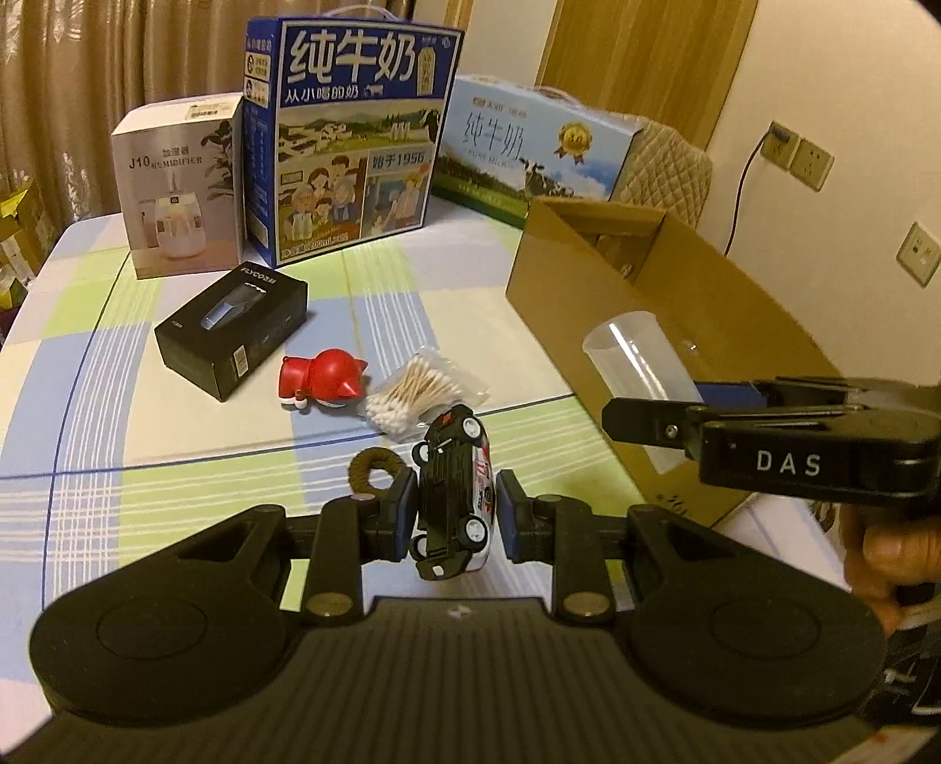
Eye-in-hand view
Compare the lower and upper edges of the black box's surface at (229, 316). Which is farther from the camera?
upper
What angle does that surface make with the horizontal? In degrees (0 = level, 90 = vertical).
1°
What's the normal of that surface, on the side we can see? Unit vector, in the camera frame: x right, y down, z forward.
x=0.24, y=-0.66, z=-0.71
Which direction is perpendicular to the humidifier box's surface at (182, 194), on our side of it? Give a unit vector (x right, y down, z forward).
x=0.32, y=0.74, z=-0.60
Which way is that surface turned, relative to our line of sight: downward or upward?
down
